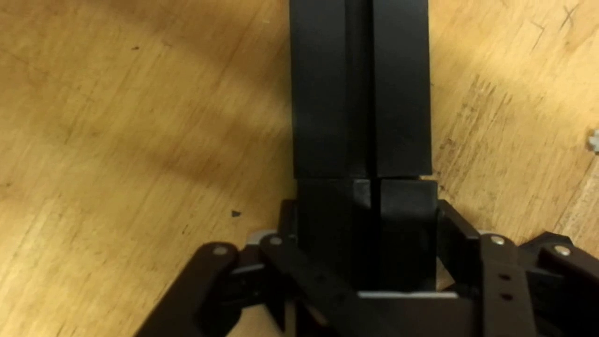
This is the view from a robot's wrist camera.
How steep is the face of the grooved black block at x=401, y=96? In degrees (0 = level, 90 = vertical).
3°
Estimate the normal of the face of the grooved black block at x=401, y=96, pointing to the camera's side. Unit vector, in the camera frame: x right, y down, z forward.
(0.00, -0.05, -1.00)
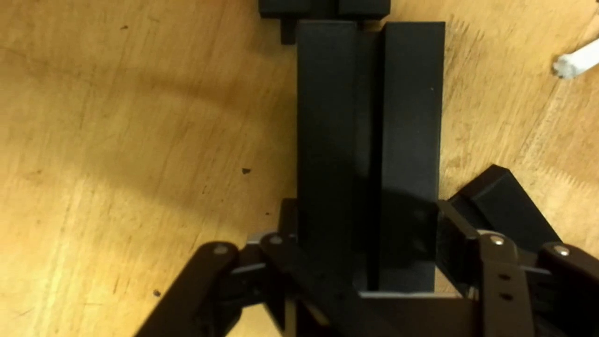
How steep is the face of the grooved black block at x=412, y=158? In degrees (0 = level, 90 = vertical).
7°
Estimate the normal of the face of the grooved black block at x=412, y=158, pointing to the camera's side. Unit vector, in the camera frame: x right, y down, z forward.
(-0.02, 0.11, -0.99)
